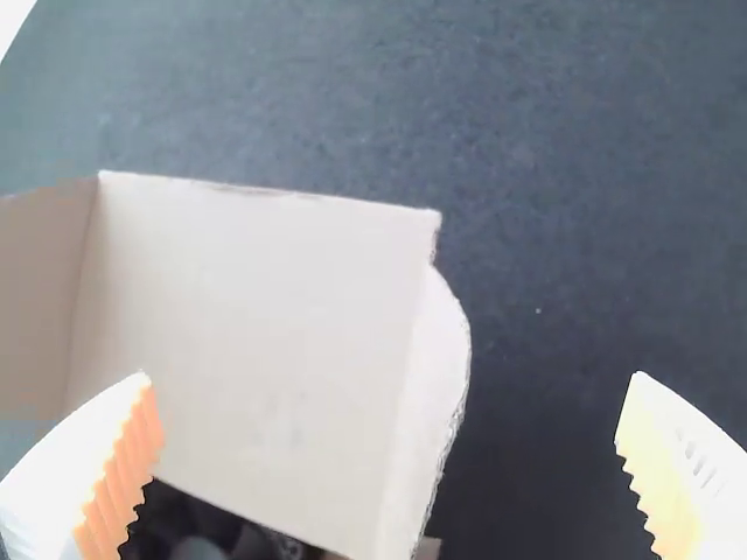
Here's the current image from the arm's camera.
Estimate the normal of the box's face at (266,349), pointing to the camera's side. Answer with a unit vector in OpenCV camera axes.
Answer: [-0.33, -0.13, -0.94]
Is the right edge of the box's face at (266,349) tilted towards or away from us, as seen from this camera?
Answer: Towards us.
